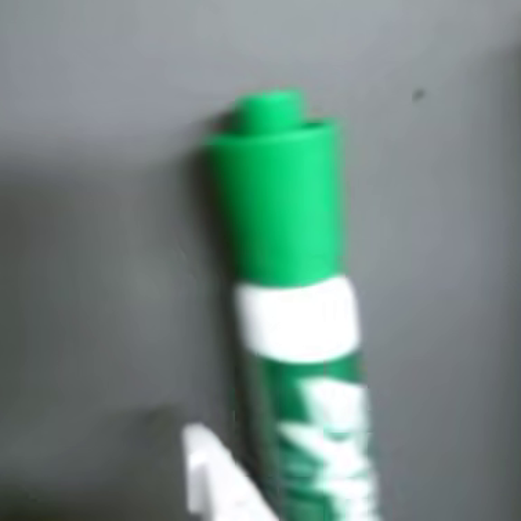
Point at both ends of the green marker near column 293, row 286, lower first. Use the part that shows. column 332, row 520 and column 259, row 93
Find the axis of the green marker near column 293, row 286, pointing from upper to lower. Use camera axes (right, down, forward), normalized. (0.15, 0.93, 0.35)
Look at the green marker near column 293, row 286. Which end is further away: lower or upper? lower
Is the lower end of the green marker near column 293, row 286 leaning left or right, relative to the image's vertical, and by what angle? right by 10°
